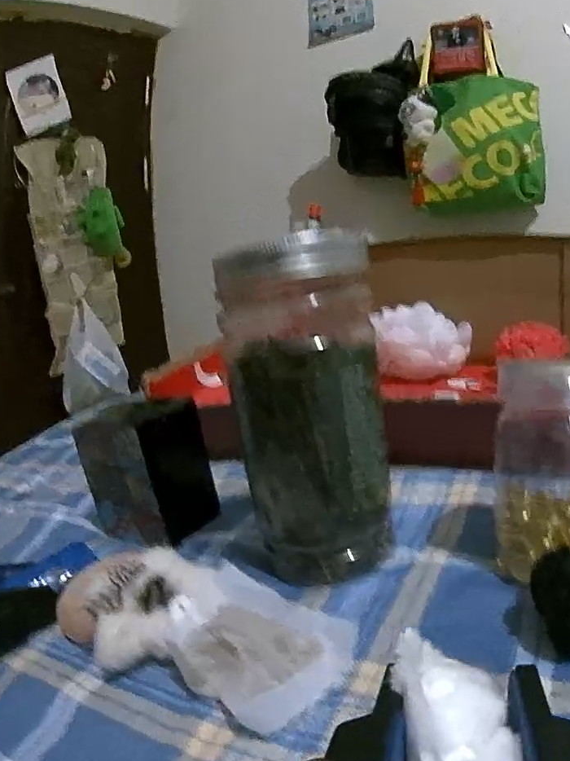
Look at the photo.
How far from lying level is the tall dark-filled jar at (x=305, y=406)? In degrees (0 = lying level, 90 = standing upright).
88°.
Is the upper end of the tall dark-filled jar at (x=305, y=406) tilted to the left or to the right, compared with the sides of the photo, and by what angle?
To the left by 6°.
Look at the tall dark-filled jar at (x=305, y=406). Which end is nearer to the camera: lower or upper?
The upper end.
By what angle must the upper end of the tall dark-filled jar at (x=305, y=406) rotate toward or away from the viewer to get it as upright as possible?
0°.
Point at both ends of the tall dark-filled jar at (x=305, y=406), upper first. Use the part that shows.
(x=292, y=232) and (x=331, y=582)
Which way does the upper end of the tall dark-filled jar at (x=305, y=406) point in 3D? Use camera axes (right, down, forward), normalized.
[-0.13, -0.98, -0.17]
